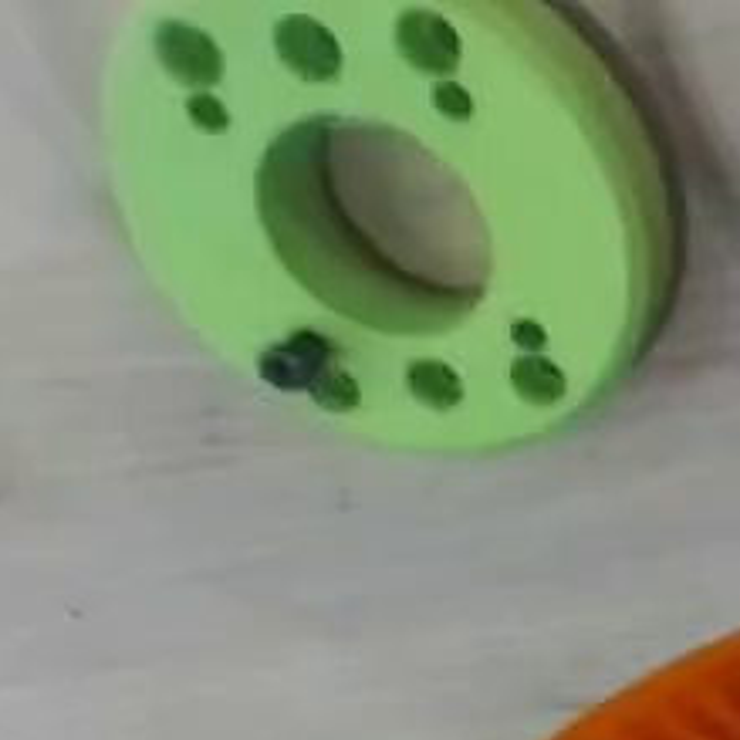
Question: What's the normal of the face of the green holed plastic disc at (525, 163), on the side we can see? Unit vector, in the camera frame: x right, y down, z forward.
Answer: [-0.44, 0.43, -0.79]

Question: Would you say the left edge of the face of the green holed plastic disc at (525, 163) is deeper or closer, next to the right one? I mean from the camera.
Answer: deeper

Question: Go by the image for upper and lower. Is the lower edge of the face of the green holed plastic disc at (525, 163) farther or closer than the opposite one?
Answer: farther

